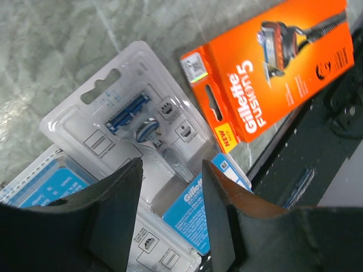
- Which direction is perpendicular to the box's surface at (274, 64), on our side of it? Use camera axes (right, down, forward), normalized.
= [0.41, 0.16, -0.90]
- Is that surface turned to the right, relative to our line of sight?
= Yep
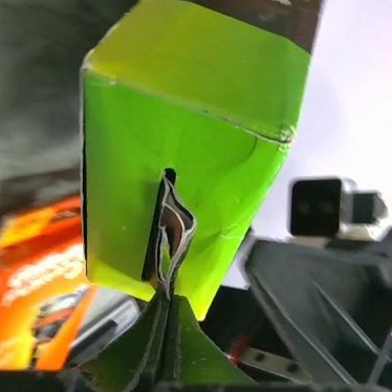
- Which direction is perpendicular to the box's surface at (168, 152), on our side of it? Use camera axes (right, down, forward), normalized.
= [-0.18, 0.55, -0.81]
